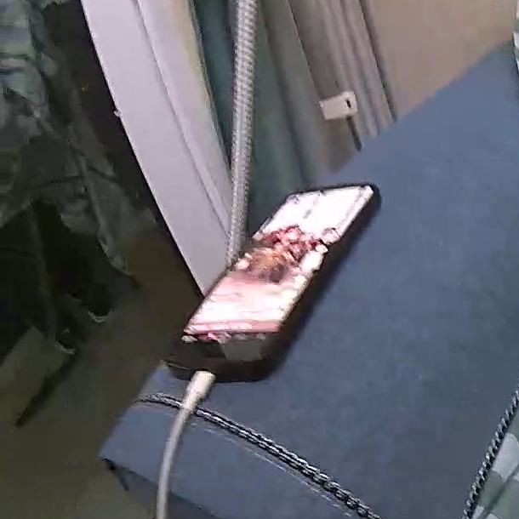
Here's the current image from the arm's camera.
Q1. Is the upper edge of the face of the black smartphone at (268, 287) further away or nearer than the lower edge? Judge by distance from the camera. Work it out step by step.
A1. Normal (right, down, forward): x=-0.38, y=-0.81, z=-0.45
Result: Further away

